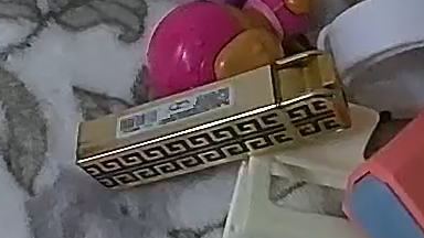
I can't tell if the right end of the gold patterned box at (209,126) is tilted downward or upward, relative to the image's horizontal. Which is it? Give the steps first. Ends: right (340,84); left (77,166)
Result: Up.
